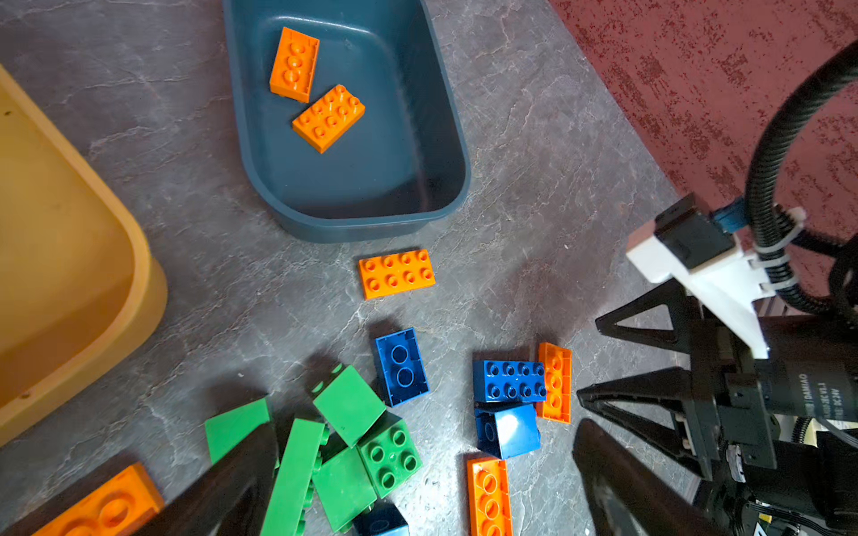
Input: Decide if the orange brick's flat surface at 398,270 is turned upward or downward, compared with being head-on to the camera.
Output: Up.
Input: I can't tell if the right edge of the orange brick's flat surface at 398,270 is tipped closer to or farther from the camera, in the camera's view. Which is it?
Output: Farther.
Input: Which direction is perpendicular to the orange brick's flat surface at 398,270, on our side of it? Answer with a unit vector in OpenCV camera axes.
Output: (0.36, -0.29, -0.89)
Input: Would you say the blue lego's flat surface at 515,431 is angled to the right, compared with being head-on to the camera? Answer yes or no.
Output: Yes.
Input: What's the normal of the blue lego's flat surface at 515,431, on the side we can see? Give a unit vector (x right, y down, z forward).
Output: (0.36, -0.27, -0.89)
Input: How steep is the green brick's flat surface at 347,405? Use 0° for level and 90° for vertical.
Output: 1°.
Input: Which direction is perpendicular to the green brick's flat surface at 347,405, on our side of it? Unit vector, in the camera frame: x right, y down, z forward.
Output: (0.36, -0.27, -0.89)
